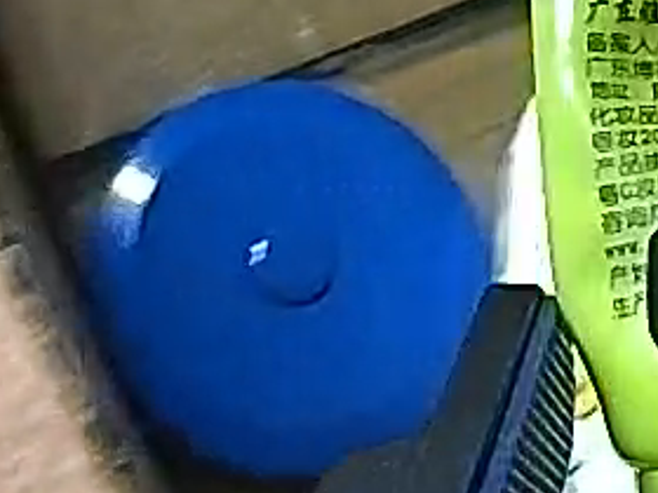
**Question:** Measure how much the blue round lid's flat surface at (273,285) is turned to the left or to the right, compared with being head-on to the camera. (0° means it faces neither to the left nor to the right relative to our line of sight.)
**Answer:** 3 degrees to the right

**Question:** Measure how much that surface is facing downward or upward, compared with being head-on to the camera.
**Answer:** 15 degrees upward

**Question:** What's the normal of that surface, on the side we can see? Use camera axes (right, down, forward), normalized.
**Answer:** [0.09, -0.29, -0.95]

